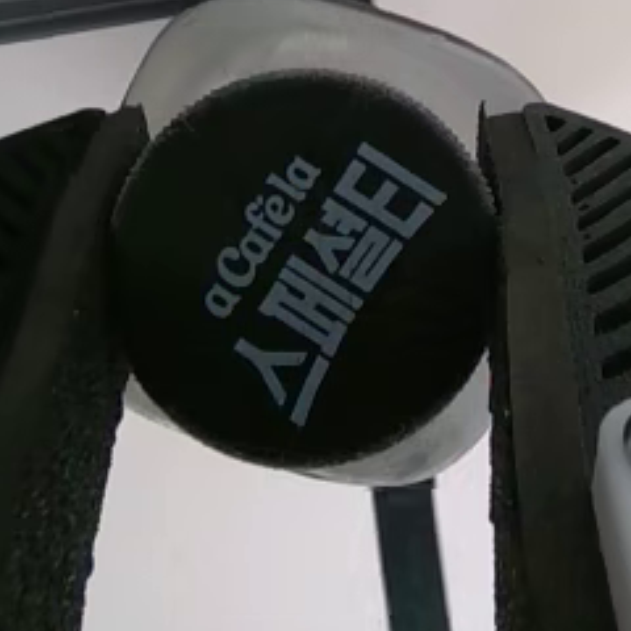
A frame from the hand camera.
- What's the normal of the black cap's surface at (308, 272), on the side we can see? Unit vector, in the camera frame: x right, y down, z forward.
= x=-0.10, y=0.28, z=-0.95
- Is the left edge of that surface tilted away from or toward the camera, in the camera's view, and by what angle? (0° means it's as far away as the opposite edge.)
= 6 degrees away from the camera
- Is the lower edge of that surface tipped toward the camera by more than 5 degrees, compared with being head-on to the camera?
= No
